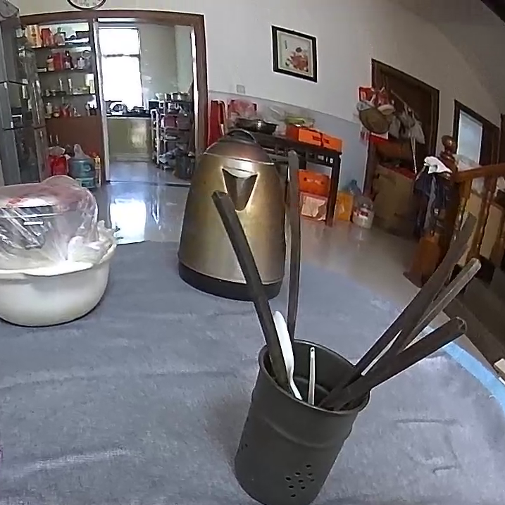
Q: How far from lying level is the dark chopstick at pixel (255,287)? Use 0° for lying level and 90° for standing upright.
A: 60 deg.
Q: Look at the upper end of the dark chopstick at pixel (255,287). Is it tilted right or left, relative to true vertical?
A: Left.
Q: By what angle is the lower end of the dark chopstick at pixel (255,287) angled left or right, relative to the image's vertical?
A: 18 deg right.
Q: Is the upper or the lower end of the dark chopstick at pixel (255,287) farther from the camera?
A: Lower.
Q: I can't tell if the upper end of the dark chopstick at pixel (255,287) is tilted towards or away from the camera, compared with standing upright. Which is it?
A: Towards.
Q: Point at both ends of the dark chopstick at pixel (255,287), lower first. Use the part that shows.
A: (284,389) and (218,190)
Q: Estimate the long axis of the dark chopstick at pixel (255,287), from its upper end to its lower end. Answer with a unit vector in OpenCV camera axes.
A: [0.23, 0.77, 0.59]
